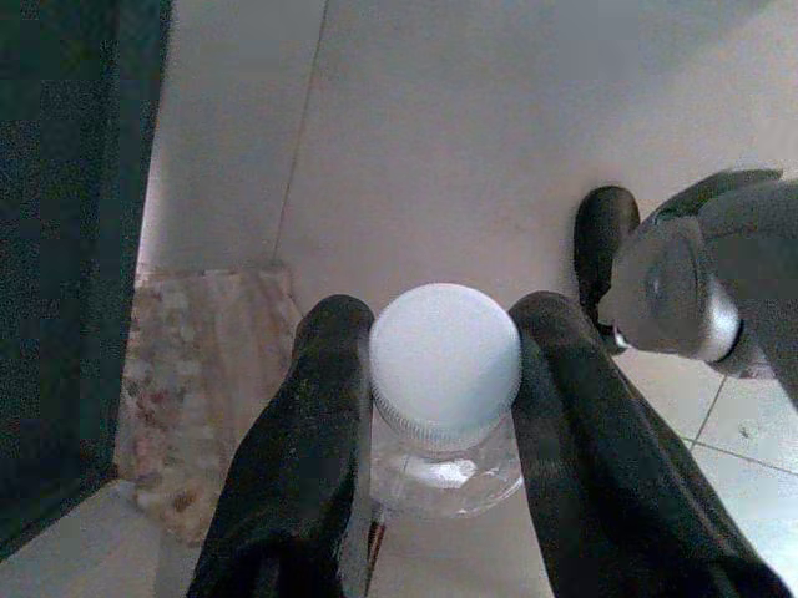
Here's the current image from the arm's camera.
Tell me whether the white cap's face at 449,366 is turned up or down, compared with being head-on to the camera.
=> up
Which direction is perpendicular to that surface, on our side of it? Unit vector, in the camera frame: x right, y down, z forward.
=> [0.01, -0.34, -0.94]
